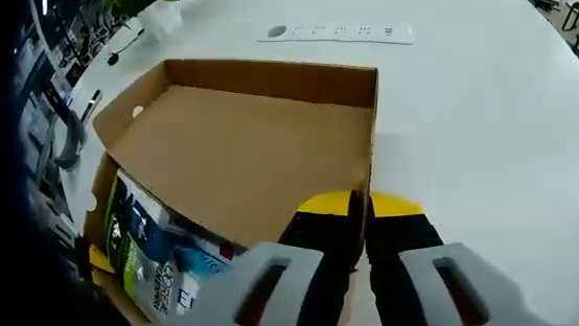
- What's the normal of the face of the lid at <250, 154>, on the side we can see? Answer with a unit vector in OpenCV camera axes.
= [-0.19, -0.59, -0.78]
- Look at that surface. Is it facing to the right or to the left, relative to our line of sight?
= left
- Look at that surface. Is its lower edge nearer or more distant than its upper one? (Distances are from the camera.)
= nearer
